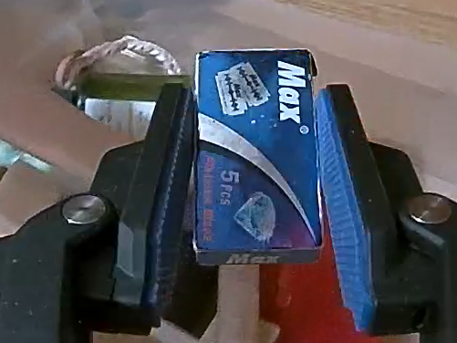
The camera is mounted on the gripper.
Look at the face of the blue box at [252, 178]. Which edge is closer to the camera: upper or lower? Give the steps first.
Normal (right, down, forward): [0.07, -0.21, -0.98]
Result: the lower edge
